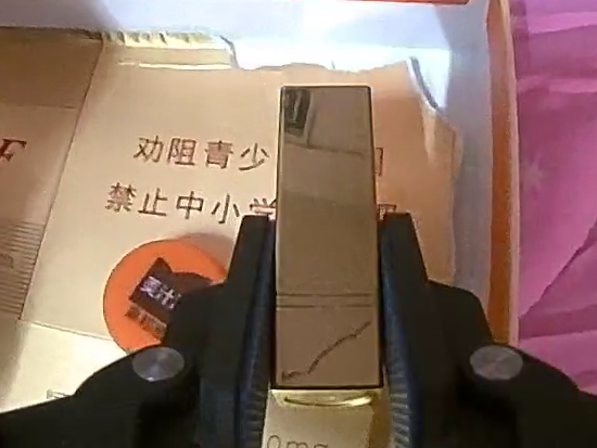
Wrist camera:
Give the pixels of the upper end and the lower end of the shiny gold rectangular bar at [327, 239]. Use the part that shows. [322, 85] and [331, 392]
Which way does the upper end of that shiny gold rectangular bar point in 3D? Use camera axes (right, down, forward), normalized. x=0.00, y=-0.92, z=0.39
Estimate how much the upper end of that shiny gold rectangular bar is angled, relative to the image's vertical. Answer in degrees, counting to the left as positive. 2
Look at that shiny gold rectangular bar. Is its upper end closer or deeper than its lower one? deeper
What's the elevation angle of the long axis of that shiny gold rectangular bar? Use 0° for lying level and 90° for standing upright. 3 degrees
